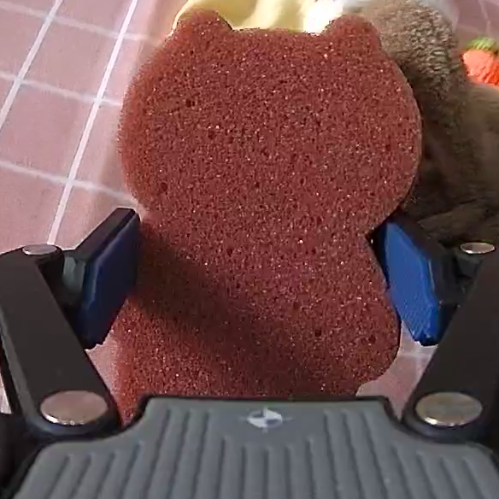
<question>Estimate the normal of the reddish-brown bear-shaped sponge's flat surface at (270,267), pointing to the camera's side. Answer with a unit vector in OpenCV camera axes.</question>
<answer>[-0.08, 0.22, -0.97]</answer>
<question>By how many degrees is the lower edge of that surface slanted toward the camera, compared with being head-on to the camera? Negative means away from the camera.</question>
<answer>-14</answer>
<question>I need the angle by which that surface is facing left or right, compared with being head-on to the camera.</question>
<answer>3 degrees left</answer>
